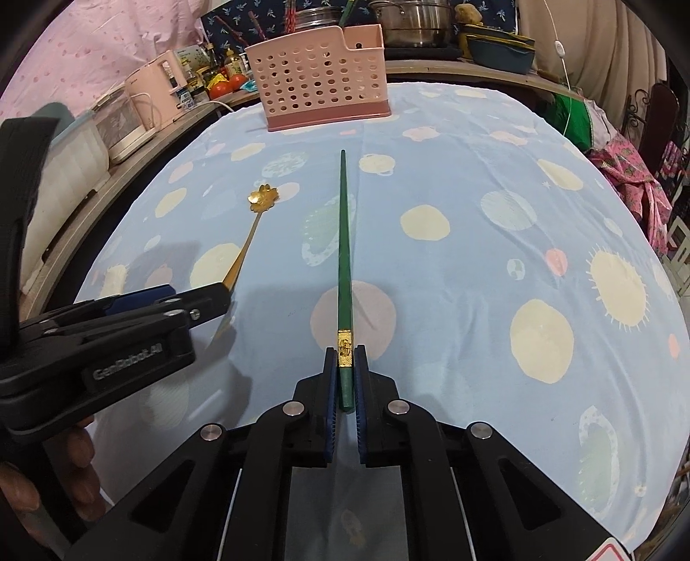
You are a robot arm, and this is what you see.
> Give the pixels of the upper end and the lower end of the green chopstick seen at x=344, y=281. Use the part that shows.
x=343, y=150 and x=346, y=412
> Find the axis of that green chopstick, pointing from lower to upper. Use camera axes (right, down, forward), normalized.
[-0.01, -0.78, 0.62]
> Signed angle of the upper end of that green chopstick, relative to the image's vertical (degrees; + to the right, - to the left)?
-1
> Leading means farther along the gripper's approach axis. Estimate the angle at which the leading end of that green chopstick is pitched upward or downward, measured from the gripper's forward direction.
upward by 39°
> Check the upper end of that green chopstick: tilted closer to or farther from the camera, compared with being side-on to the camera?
farther from the camera
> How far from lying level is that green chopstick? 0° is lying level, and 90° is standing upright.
2°
